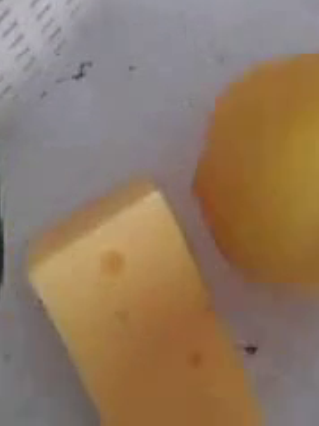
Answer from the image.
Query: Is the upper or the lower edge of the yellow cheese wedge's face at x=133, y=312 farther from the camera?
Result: lower
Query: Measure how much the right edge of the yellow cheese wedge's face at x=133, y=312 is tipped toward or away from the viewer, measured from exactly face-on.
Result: 14° away
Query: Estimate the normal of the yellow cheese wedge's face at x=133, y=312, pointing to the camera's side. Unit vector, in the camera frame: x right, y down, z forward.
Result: (0.24, 0.33, -0.91)
